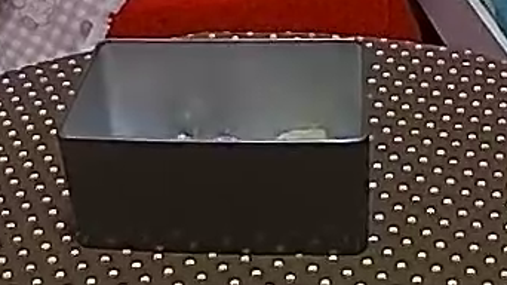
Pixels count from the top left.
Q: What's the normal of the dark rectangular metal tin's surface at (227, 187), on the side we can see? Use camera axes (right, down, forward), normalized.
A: (-0.09, 0.57, -0.82)
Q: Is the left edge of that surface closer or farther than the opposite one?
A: Farther
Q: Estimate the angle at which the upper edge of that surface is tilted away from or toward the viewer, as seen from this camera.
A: Toward the viewer by 38 degrees
